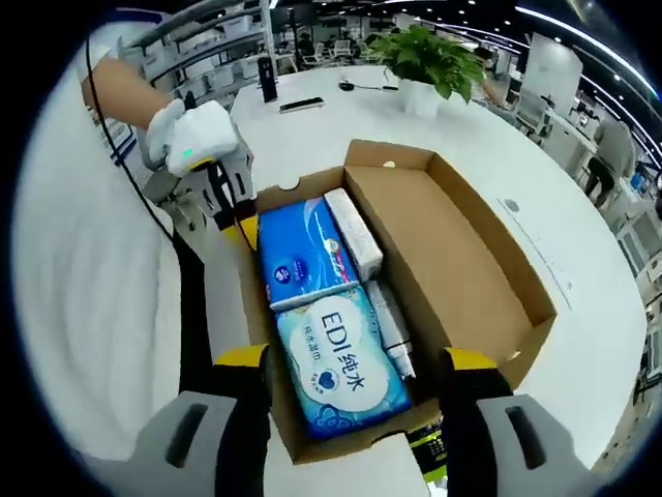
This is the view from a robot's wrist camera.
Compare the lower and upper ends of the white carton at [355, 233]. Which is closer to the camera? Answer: lower
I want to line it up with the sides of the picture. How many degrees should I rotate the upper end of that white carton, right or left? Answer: turn it right by 25°
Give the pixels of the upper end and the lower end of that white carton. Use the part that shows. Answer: [334, 189] and [375, 277]
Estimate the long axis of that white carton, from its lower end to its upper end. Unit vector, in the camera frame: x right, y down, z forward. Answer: [-0.30, -0.79, 0.53]
